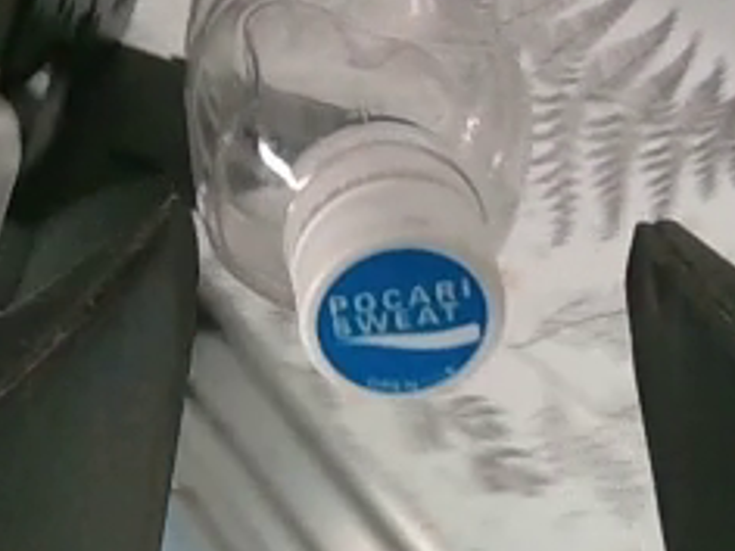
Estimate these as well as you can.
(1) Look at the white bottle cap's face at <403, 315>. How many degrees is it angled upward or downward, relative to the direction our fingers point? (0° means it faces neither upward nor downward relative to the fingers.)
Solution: 29 degrees up.
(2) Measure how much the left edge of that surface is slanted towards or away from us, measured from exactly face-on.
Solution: 7 degrees towards.
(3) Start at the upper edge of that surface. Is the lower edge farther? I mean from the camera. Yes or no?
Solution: Yes.
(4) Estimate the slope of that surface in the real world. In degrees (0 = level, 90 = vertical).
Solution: 53 degrees.
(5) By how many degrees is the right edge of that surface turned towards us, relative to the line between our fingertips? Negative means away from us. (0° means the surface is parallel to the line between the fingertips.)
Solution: -7
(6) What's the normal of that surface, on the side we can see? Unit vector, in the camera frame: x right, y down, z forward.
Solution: [0.08, 0.49, -0.87]
